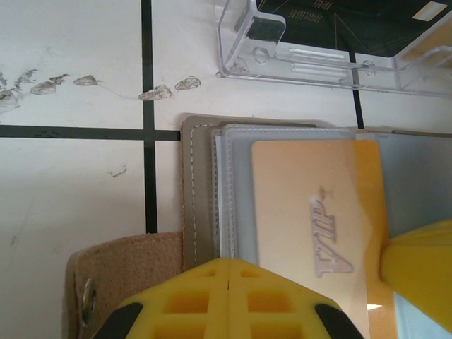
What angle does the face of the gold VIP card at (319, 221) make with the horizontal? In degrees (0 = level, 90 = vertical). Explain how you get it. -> Normal (right, down, forward): x=0.24, y=-0.16, z=-0.96
Up: x=0.34, y=-0.16, z=-0.93
Result: 6°
